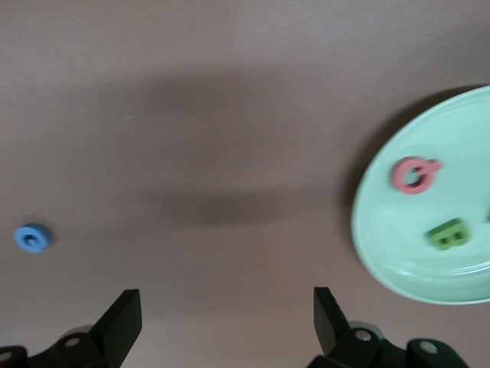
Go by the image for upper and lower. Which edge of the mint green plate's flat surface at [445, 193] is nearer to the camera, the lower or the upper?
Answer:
upper
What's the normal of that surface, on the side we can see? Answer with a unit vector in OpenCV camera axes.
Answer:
x=-0.05, y=0.38, z=-0.93
